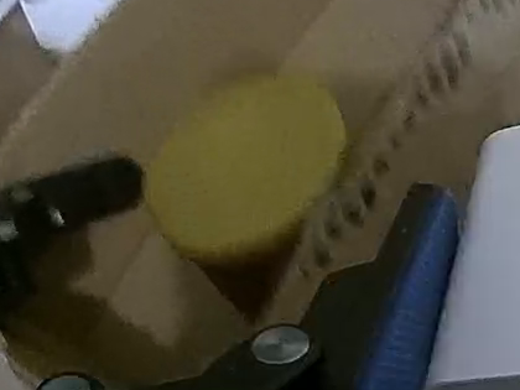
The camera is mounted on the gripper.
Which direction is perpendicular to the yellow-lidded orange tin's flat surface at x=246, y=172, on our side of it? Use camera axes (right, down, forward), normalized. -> (-0.43, -0.58, -0.69)
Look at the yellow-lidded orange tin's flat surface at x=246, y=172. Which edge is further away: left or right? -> The left edge.
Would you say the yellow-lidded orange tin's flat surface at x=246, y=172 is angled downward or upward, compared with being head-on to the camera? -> Upward.
